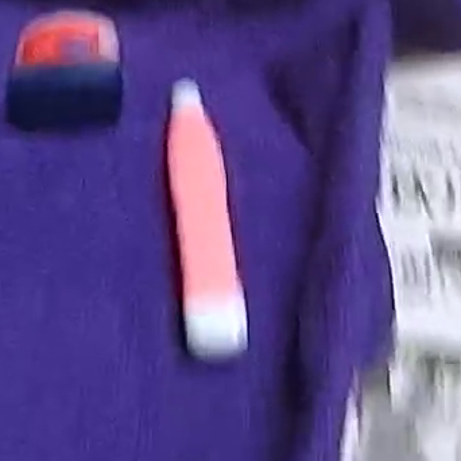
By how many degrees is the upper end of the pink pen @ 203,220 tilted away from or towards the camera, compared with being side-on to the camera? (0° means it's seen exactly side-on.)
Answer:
Away from the camera by 34 deg.
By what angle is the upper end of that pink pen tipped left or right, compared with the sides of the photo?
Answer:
Left by 7 deg.
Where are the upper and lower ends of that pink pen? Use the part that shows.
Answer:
185,79 and 219,360
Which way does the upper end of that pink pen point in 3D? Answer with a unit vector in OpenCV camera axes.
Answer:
(-0.12, -0.84, 0.53)
